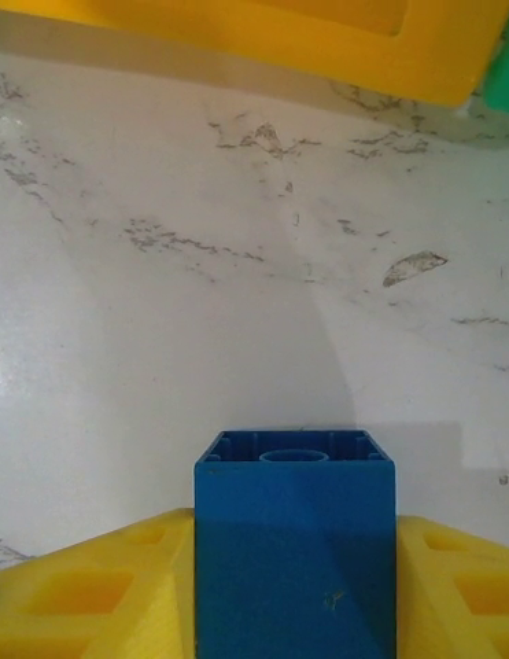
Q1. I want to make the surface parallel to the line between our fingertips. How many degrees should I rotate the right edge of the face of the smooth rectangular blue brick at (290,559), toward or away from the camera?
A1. turn it toward the camera by 1 deg

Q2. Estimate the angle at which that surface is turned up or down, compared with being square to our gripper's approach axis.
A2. up by 29 deg

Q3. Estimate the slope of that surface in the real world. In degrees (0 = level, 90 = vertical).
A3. 3 deg

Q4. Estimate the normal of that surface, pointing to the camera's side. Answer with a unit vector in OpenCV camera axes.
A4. [-0.07, -0.08, -0.99]

